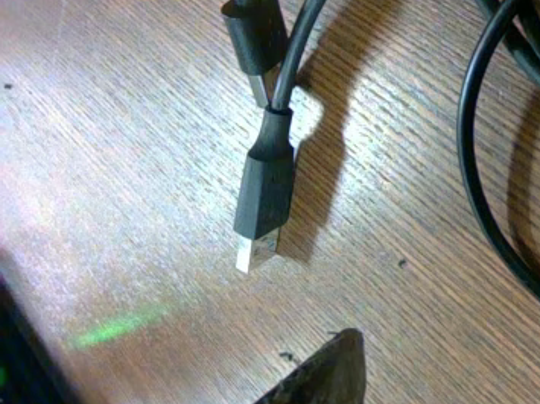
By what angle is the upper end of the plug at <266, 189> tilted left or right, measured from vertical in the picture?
11° right
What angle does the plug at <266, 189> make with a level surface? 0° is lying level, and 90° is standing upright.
1°
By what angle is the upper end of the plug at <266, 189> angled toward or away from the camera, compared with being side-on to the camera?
28° toward the camera
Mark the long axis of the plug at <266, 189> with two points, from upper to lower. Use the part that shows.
<281, 108> and <250, 273>
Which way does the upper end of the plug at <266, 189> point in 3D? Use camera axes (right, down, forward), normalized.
x=0.15, y=-0.87, z=-0.48
